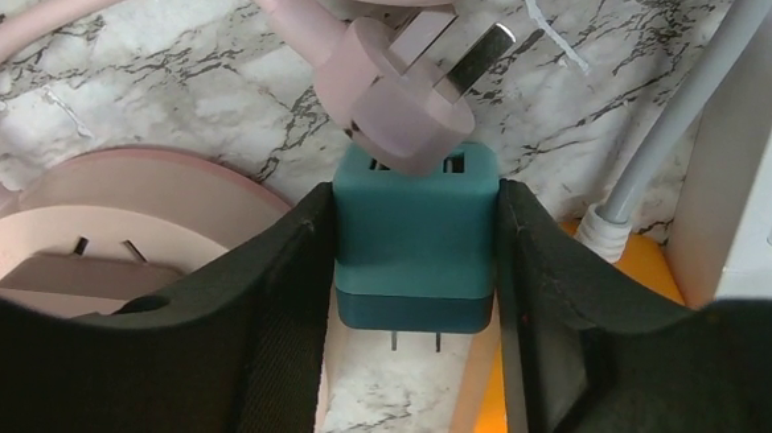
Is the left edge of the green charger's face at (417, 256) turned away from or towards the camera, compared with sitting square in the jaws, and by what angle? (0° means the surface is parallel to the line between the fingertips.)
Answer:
away by 2°
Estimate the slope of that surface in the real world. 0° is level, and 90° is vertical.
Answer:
3°
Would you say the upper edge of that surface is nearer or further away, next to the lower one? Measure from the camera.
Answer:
nearer
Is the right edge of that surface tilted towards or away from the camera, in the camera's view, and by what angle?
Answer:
towards by 5°
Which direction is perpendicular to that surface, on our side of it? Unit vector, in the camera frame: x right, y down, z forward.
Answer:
x=-0.12, y=0.51, z=-0.85
